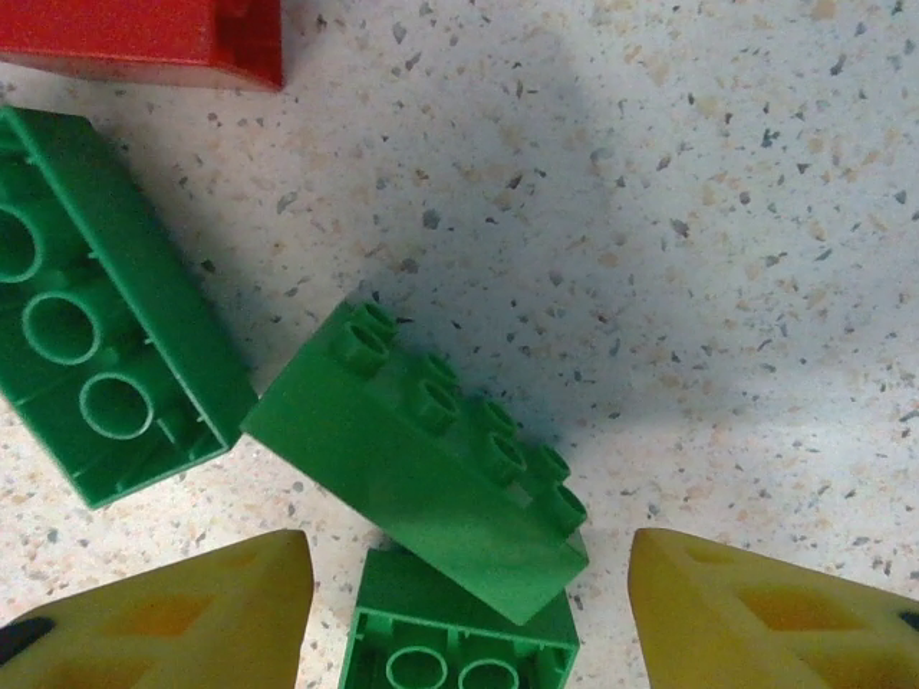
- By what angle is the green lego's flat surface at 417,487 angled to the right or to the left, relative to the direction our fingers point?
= To the right by 3°
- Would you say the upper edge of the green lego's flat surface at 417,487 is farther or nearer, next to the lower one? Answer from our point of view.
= Nearer
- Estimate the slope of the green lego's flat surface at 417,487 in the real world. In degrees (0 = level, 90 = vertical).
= 2°
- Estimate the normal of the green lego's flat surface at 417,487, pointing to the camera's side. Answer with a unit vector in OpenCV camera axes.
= (0.04, 0.30, -0.95)
